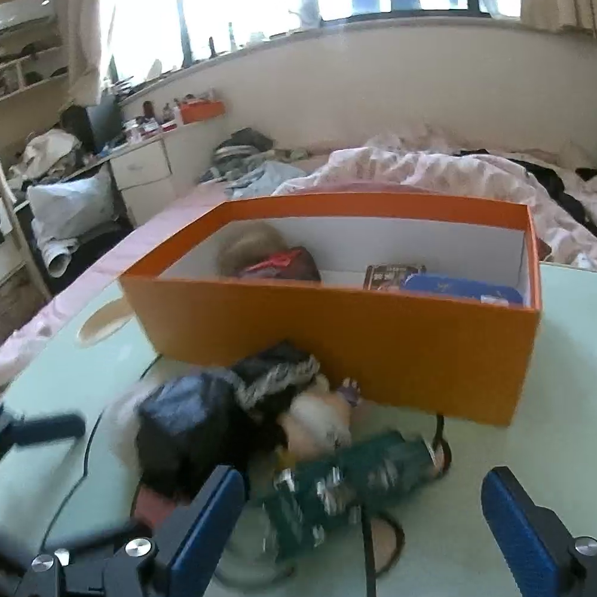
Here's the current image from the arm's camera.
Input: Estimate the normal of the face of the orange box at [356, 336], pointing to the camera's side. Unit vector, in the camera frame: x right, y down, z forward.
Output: (-0.46, 0.58, -0.67)
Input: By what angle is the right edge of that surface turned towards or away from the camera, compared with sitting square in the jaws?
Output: 21 deg towards
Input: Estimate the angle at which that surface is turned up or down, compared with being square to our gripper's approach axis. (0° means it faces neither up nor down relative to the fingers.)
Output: 35 deg down
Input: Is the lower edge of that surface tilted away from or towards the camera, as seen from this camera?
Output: Away
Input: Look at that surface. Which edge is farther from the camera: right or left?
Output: Left
